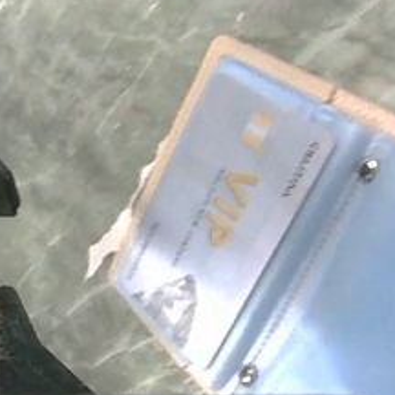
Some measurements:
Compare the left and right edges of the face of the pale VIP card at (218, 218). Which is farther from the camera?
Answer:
The left edge.
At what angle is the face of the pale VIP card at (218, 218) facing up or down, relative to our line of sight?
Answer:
Up by 10°.
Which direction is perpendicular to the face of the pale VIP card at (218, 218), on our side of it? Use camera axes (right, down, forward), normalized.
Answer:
x=-0.69, y=-0.14, z=-0.71
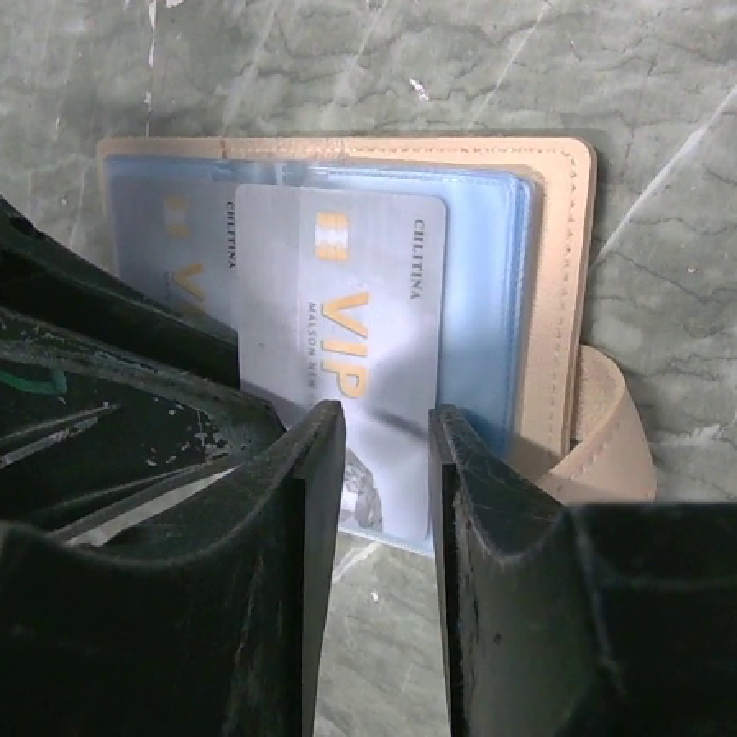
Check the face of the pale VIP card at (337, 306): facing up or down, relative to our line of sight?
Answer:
Down.
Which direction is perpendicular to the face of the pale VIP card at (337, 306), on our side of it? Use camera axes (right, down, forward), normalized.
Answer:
x=-0.56, y=0.23, z=-0.80
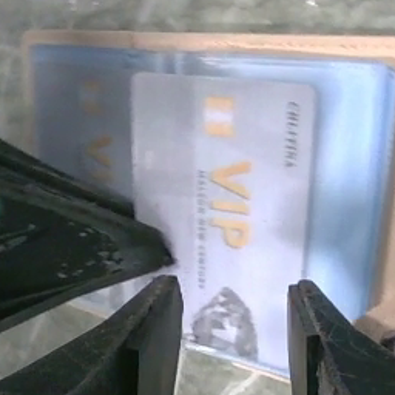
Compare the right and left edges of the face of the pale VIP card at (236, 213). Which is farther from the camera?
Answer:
The left edge.
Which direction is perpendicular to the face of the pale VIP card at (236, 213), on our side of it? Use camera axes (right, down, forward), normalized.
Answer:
x=-0.48, y=0.26, z=-0.84
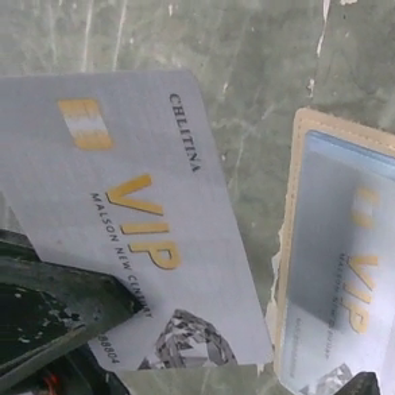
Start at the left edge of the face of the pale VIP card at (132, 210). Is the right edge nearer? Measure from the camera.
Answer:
Yes.
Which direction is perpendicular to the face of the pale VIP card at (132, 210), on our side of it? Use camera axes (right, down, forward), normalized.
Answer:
x=-0.30, y=0.42, z=-0.86
